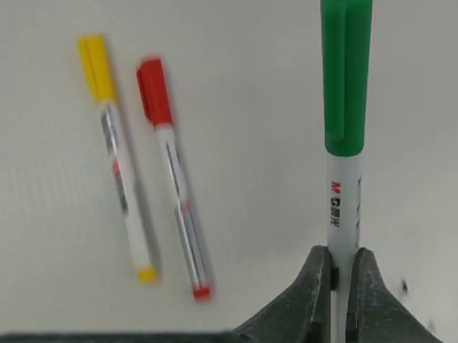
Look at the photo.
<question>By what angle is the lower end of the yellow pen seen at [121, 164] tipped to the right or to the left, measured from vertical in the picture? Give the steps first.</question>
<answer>Ends: lower [149, 283]; upper [90, 35]
Result: 13° right</answer>
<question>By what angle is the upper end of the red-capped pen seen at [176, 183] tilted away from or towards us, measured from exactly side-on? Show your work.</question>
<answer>Ends: upper [147, 57]; lower [204, 301]
Axis, lower to upper (right, down, forward): x=-0.21, y=-0.96, z=0.19
Result: 12° away</answer>
